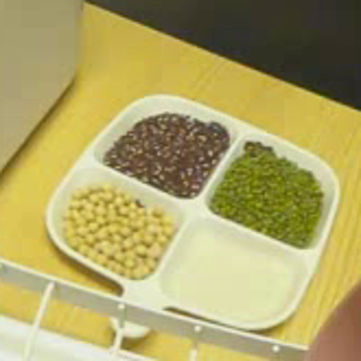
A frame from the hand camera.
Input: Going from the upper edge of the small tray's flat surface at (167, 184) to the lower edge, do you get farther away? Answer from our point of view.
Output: no
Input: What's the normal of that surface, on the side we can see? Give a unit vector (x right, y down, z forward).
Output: x=0.10, y=-0.69, z=-0.71
